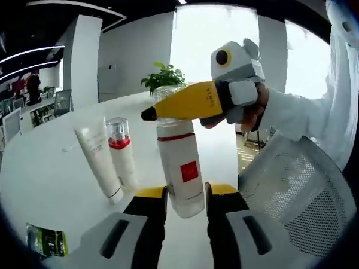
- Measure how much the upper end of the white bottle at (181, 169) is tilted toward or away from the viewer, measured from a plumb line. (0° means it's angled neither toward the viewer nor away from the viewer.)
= away by 19°
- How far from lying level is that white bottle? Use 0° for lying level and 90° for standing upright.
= 65°
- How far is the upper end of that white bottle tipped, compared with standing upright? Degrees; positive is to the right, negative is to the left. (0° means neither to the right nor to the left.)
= -18
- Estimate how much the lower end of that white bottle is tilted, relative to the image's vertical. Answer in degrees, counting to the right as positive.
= 12
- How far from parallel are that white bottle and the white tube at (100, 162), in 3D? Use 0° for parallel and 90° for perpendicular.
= 22°
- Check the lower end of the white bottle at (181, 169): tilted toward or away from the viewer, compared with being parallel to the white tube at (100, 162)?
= toward
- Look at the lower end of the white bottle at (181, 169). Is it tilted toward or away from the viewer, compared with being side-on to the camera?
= away
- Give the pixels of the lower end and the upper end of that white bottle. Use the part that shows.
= (192, 216) and (171, 120)
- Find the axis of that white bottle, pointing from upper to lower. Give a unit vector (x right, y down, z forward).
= (0.19, 0.98, 0.11)
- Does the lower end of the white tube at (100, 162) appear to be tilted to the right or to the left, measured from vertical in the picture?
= right
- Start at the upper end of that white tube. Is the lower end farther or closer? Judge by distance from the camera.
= farther
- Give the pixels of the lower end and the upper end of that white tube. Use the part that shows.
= (118, 201) and (89, 121)
